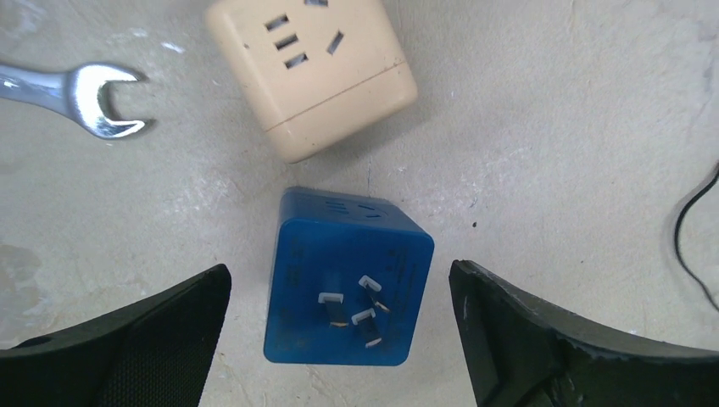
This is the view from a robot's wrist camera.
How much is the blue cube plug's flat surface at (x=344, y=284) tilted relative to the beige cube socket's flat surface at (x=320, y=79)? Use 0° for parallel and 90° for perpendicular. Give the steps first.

Normal (right, down, forward): (0.16, 0.25, -0.96)
Other normal: (0.13, 0.23, -0.96)
Result: 2°

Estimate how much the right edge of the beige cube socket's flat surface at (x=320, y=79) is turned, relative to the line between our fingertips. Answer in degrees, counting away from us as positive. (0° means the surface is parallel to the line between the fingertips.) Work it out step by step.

Normal (right, down, forward): (0.13, 0.23, -0.96)
Line between the fingertips: (1.00, 0.01, 0.00)
Result: 8

